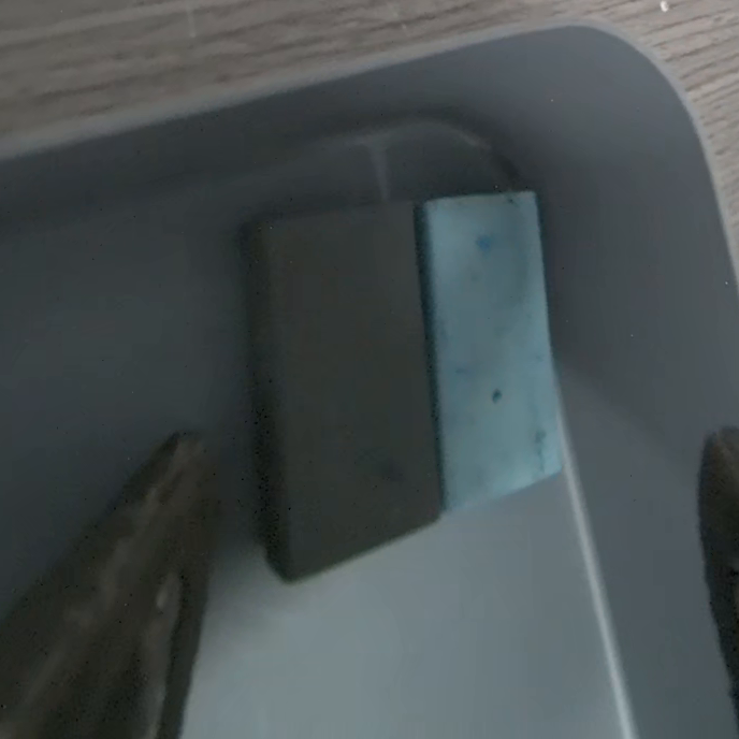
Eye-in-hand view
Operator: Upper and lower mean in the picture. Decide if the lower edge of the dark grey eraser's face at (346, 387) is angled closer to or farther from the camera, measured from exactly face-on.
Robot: Farther from the camera.
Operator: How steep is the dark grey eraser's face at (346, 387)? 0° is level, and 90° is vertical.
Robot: 3 deg.
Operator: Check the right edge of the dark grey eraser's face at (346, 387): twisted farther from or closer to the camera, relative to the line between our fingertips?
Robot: Farther from the camera.
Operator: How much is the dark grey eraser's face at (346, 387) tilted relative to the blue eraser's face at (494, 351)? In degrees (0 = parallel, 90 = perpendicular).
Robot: 2 deg.
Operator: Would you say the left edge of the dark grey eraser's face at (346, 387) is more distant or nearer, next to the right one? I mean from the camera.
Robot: Nearer.
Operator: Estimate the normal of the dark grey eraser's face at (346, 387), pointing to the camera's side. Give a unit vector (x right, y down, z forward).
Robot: [0.46, 0.17, -0.87]
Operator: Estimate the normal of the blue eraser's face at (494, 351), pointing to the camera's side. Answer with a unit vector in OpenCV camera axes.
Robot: [0.49, 0.17, -0.85]
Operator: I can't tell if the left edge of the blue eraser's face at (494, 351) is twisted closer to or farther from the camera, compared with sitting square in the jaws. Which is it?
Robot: Closer to the camera.
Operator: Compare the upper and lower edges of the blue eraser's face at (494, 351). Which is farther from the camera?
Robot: The lower edge.
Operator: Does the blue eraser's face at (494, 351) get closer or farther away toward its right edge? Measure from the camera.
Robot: Farther away.
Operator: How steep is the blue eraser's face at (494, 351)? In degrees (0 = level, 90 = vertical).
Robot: 2 deg.
